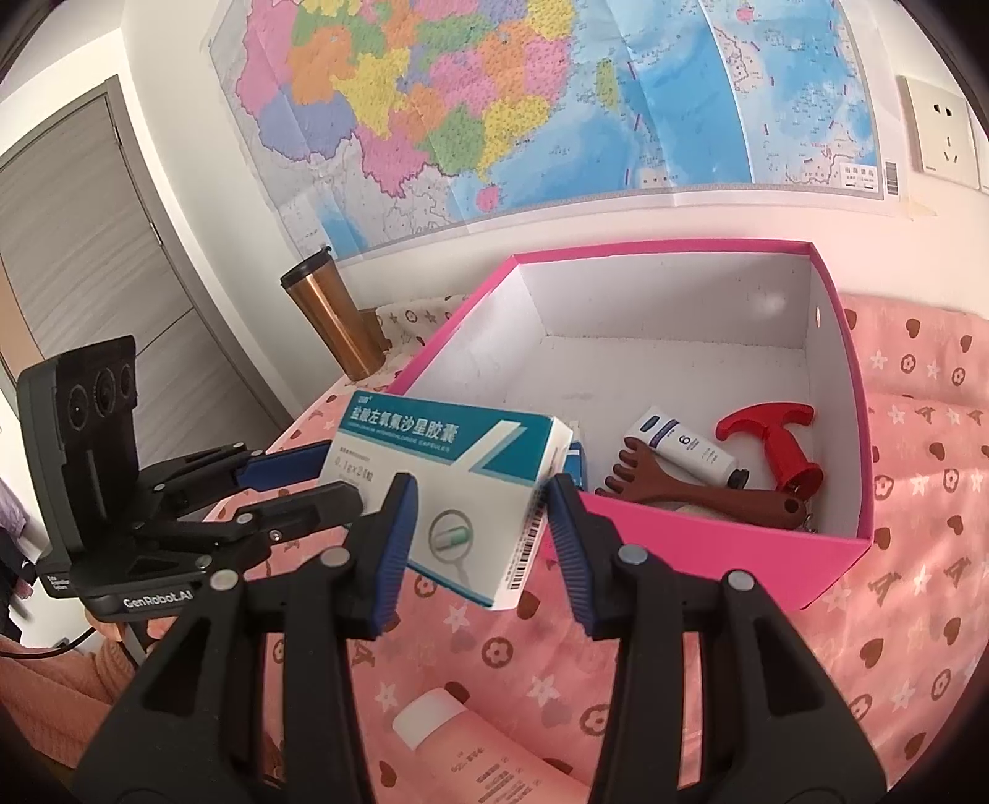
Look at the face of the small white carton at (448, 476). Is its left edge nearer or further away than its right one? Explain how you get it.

Normal (right, down, forward): (-0.51, -0.35, -0.79)
Result: Further away

